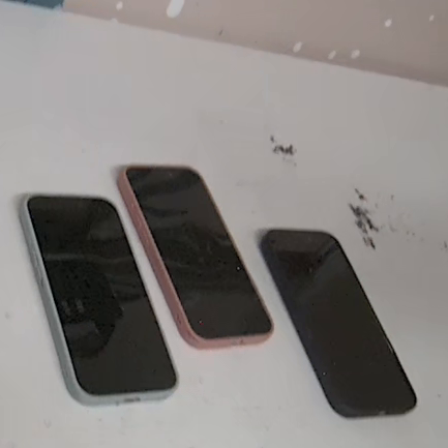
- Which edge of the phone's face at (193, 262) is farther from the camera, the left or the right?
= the right edge
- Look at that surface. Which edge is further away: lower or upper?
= the upper edge
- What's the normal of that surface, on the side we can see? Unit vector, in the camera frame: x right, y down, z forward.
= [0.50, -0.63, -0.60]
